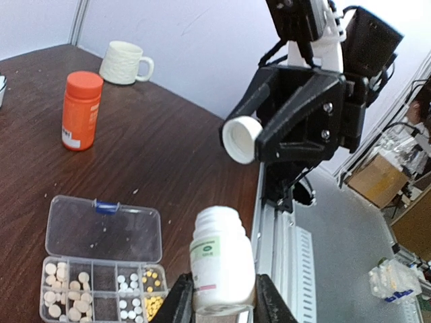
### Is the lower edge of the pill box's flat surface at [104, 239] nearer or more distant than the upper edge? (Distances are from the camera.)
nearer

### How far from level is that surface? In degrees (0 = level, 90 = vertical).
1 degree

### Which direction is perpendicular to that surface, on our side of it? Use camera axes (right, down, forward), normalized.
x=0.41, y=-0.73, z=-0.54

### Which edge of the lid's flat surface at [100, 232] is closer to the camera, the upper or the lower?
lower

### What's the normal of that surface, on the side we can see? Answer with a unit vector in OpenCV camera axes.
x=0.42, y=-0.72, z=-0.56

